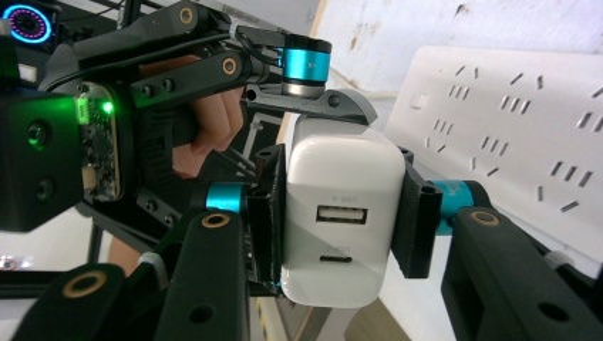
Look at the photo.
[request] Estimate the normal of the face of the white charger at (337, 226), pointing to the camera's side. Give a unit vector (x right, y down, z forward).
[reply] (0.01, 0.32, -0.95)
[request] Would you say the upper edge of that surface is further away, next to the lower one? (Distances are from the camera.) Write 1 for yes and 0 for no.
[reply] 0
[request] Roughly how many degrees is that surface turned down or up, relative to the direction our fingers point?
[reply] 1° down
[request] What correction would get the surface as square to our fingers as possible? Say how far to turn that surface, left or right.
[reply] 0°
